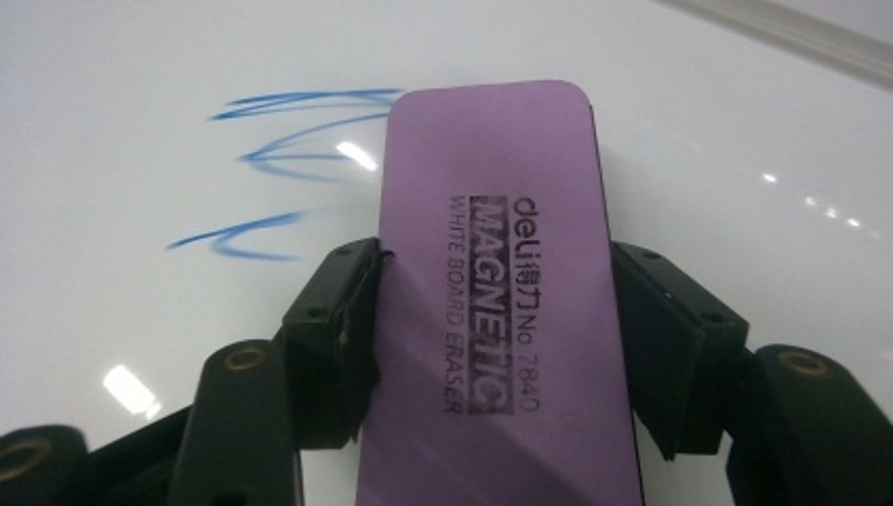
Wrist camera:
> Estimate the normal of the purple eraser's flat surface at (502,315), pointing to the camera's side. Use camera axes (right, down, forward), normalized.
x=-0.12, y=-0.31, z=-0.94
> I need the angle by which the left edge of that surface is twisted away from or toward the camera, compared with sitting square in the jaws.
7° away
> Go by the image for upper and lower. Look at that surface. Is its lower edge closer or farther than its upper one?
closer
